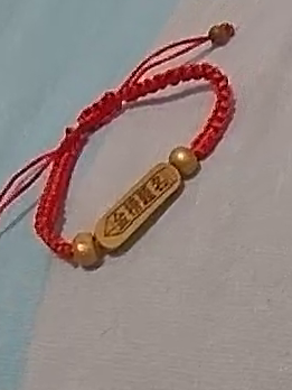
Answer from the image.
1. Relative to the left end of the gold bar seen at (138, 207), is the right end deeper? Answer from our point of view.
yes
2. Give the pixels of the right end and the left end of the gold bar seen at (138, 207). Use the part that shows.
(176, 169) and (100, 245)
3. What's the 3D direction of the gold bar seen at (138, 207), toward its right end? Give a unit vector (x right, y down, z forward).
[0.70, -0.66, 0.27]
